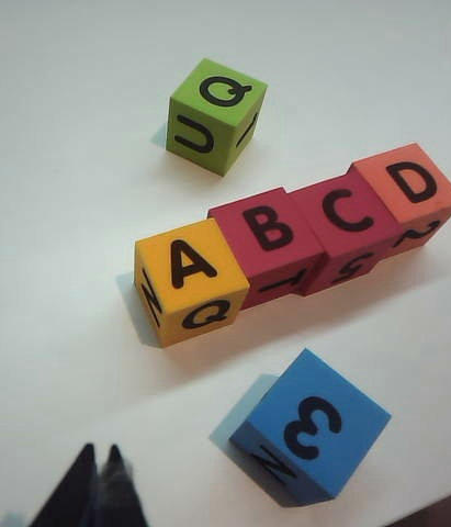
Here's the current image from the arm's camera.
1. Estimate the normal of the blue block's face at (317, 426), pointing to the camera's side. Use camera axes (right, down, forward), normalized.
x=0.13, y=-0.52, z=-0.84
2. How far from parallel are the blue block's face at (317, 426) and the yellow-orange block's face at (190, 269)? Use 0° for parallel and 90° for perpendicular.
3°
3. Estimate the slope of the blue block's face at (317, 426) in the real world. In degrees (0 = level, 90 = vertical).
2°
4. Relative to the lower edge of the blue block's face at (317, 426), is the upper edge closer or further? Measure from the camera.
further
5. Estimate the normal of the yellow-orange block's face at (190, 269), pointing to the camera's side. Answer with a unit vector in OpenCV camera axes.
x=0.18, y=-0.51, z=-0.84
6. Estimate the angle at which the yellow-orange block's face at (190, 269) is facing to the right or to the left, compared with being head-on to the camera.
8° to the right
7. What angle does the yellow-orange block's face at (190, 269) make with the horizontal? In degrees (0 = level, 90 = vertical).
1°
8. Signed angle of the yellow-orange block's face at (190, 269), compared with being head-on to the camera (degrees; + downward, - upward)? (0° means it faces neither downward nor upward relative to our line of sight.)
-30
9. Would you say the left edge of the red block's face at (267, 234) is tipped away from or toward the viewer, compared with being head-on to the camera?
toward the viewer
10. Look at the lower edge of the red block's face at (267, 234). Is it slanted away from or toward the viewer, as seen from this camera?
toward the viewer
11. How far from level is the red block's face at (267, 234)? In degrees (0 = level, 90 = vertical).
1°
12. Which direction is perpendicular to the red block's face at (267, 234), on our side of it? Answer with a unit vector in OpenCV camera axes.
x=0.17, y=-0.51, z=-0.84
